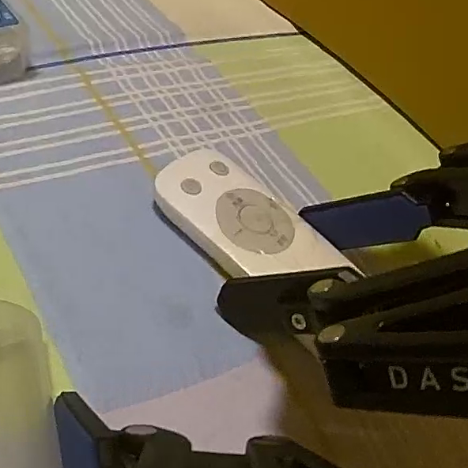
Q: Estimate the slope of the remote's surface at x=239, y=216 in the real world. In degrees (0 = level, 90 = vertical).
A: 8 deg
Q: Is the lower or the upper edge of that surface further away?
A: Upper
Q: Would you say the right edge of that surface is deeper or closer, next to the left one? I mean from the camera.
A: Deeper
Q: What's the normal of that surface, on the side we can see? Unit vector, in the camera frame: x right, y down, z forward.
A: x=0.20, y=-0.64, z=-0.74
